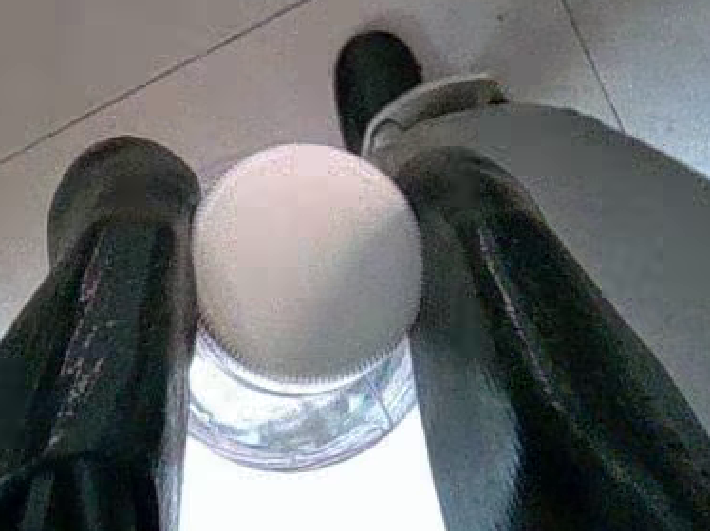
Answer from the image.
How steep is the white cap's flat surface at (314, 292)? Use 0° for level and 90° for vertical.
29°
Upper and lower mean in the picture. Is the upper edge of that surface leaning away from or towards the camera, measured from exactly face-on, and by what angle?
1° away from the camera
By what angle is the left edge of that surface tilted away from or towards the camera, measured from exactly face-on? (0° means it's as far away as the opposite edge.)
11° towards the camera
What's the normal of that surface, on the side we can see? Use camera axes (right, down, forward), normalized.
x=0.23, y=-0.06, z=-0.97
